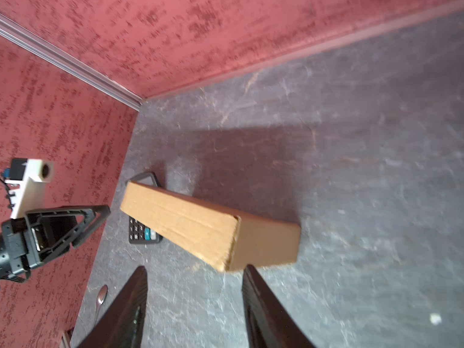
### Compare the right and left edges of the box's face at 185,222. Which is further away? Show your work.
Normal (right, down, forward): (-0.54, -0.30, -0.79)
Result: left

